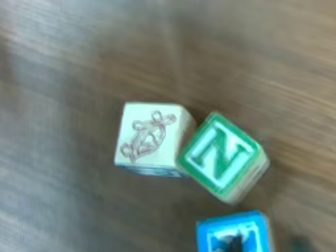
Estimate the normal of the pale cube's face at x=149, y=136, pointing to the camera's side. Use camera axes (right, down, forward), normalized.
(-0.32, -0.26, -0.91)
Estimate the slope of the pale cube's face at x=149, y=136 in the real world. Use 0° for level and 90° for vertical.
1 degree
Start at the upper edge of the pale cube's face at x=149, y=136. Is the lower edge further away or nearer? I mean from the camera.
nearer
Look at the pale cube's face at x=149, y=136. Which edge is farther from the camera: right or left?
left
